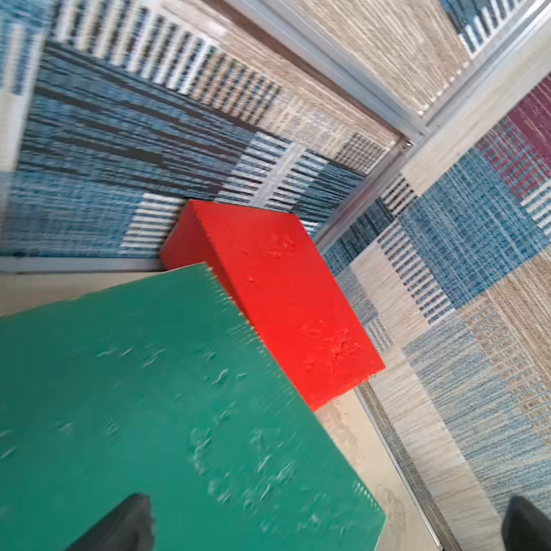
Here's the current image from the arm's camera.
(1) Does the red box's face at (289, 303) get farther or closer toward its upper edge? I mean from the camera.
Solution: farther
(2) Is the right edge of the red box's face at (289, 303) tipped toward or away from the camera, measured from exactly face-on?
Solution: away
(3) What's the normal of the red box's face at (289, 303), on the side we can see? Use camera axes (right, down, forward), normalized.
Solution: [0.58, -0.59, -0.56]
